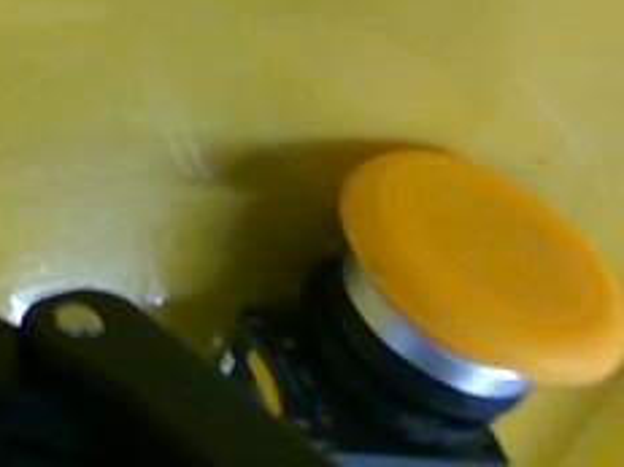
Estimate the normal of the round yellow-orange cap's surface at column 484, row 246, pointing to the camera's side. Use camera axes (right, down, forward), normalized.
(0.40, -0.53, -0.74)
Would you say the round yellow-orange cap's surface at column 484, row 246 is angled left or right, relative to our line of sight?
Right.
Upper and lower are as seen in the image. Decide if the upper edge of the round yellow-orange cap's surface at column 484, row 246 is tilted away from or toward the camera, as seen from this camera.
Away from the camera.
